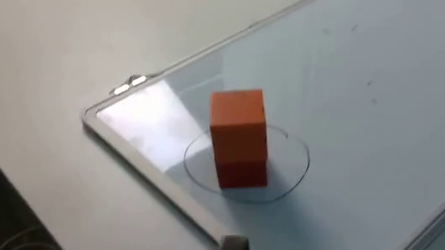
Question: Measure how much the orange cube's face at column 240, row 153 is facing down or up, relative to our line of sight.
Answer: down by 50 degrees

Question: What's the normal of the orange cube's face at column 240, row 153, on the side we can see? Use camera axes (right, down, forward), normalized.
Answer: (0.02, 0.73, -0.69)

